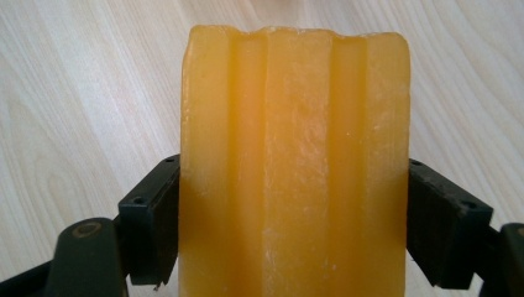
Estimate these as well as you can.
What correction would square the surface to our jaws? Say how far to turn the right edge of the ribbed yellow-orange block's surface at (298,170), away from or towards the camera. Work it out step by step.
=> Normal (right, down, forward): x=-0.01, y=0.00, z=-1.00
Line between the fingertips: x=1.00, y=0.01, z=0.01
Result: turn it 1 degree away from the camera
